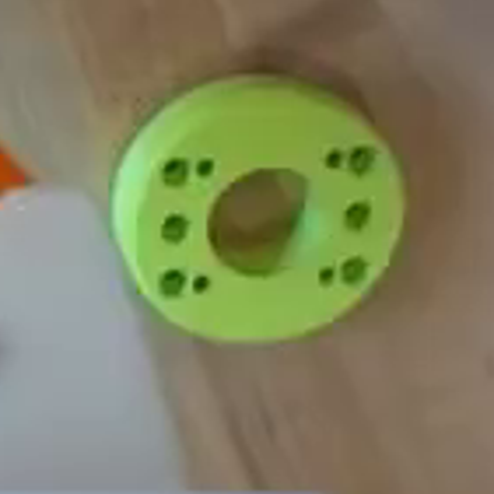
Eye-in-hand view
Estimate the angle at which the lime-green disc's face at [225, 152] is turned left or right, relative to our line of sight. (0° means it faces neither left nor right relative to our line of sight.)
22 degrees right
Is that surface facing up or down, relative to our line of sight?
down
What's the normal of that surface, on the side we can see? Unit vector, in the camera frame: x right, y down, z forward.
x=0.36, y=0.40, z=-0.84
